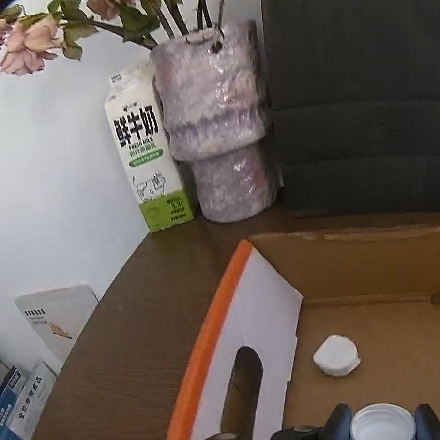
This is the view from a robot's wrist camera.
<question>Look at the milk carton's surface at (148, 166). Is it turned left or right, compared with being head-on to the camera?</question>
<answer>Left</answer>
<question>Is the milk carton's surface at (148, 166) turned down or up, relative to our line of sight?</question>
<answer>Down</answer>
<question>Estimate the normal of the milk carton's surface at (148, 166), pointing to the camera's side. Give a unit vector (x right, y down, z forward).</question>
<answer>(-0.12, 0.45, -0.89)</answer>
